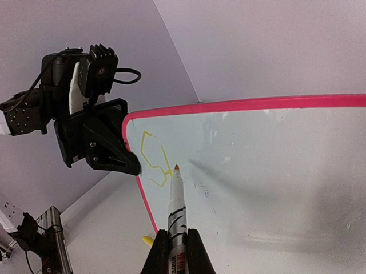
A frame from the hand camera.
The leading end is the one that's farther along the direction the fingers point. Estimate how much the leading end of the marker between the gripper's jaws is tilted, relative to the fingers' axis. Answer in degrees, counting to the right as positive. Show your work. Ends: upper (176, 165); lower (177, 273)
Axis, lower to upper (right, down, forward): x=-0.03, y=-0.42, z=0.90
Fingers: x=-0.02, y=-0.44, z=0.90
Result: -1
